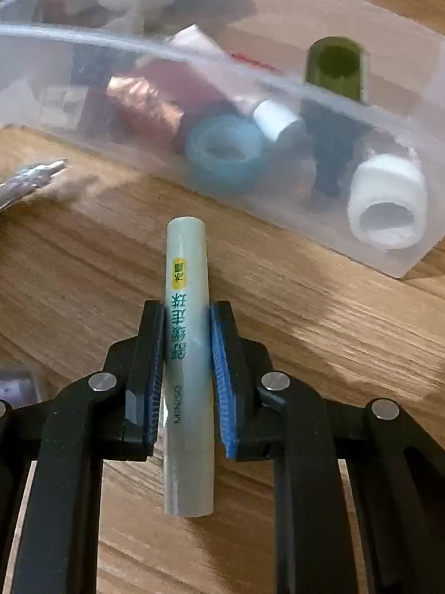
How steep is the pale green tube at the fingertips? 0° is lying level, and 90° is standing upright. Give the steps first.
Ends: upper (189, 216); lower (187, 516)
Axis, lower to upper (right, down, forward): x=-0.04, y=-0.94, z=0.34
Up: x=0.11, y=-0.43, z=-0.89
Result: 5°
